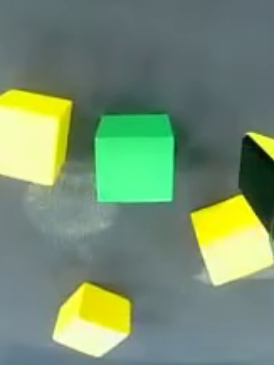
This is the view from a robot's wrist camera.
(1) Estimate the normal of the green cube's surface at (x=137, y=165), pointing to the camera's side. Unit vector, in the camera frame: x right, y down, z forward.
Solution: x=-0.07, y=0.47, z=-0.88
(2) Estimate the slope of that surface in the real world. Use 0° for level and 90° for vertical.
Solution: 2 degrees
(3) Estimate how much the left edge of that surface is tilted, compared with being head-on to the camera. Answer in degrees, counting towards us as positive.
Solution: -4
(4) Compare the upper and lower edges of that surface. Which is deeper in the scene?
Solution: lower
